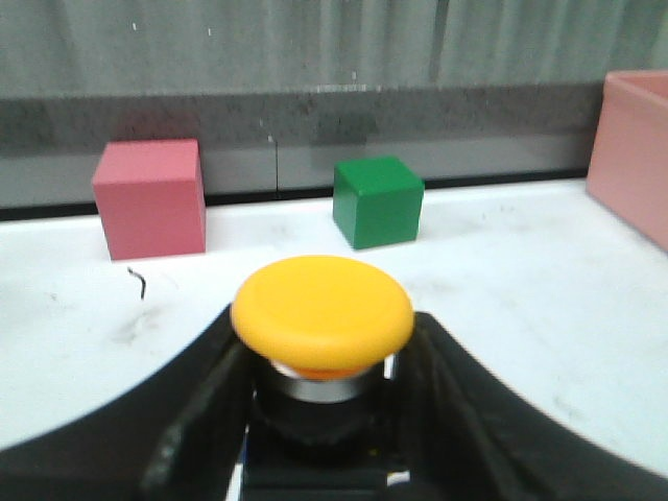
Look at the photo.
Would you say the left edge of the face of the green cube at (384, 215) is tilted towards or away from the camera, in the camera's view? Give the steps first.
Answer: Normal (right, down, forward): [0.29, 0.58, -0.76]
Result: towards the camera
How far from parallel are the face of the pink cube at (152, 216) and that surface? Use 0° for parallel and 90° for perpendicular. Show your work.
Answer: Normal (right, down, forward): [0.21, 0.60, -0.77]
Other normal: [0.29, 0.58, -0.76]
Result: 5 degrees
